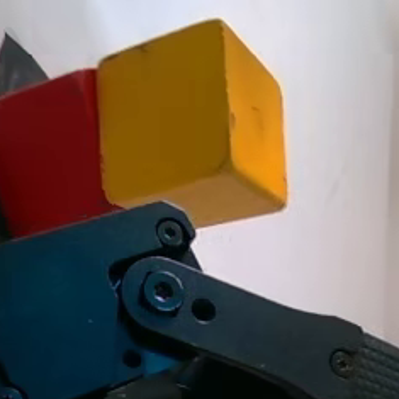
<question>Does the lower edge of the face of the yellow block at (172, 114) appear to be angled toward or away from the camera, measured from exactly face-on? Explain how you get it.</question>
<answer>Normal (right, down, forward): (-0.49, -0.19, -0.85)
Result: toward the camera</answer>
